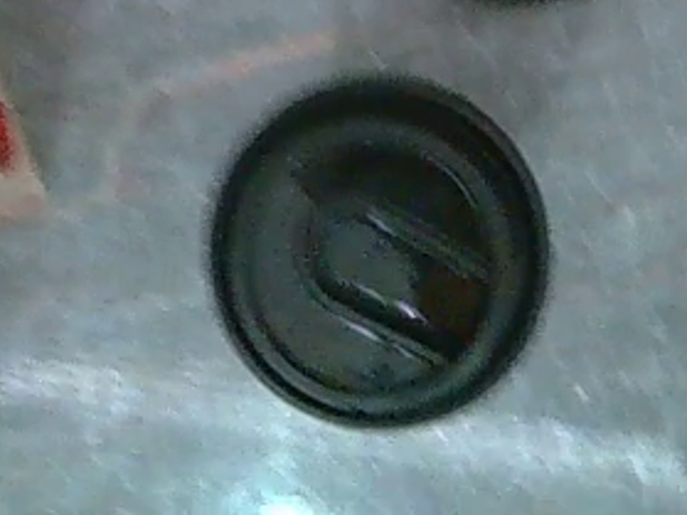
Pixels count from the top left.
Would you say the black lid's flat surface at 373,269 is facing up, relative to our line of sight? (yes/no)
no
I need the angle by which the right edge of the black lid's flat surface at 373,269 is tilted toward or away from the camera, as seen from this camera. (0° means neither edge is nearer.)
toward by 8°
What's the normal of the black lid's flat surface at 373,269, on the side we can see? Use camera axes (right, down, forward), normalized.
(-0.16, 0.23, -0.96)
